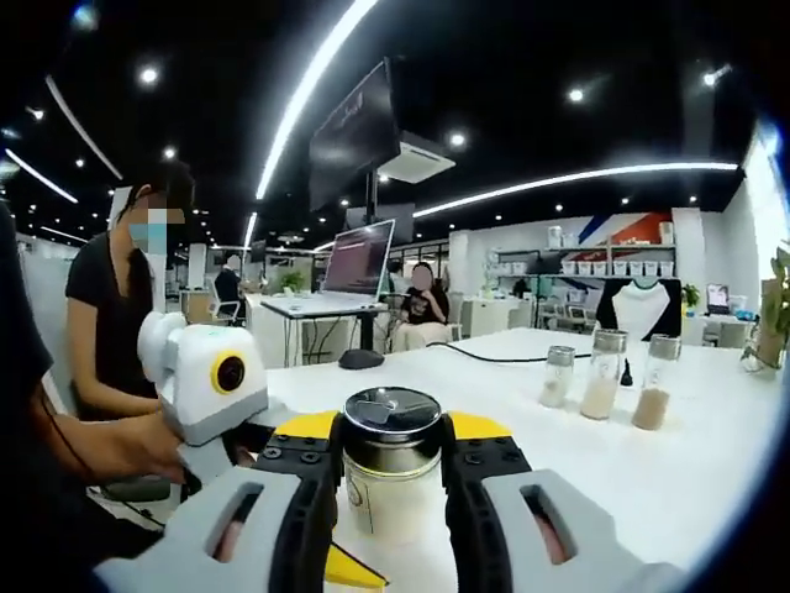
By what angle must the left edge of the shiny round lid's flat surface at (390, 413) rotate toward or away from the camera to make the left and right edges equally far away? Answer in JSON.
{"turn": "away", "degrees": 4}
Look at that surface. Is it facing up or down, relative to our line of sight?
Up
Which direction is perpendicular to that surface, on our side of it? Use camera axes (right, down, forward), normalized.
[0.04, -0.99, -0.13]
